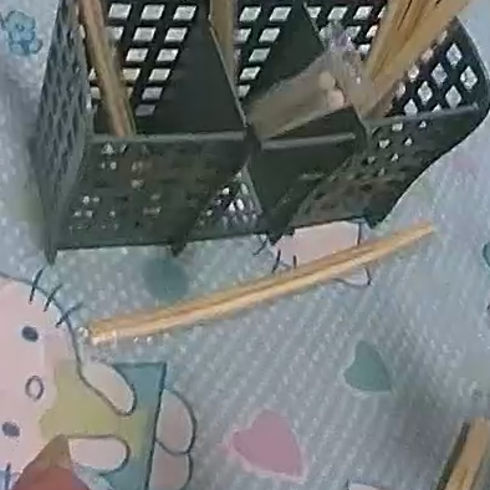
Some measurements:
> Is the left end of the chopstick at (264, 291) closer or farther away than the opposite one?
Closer.
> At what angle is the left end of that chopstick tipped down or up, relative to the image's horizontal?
18 degrees down.
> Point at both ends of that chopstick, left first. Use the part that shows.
(87, 337) and (434, 227)
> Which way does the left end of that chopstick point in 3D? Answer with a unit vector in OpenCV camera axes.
(-0.85, 0.26, -0.46)
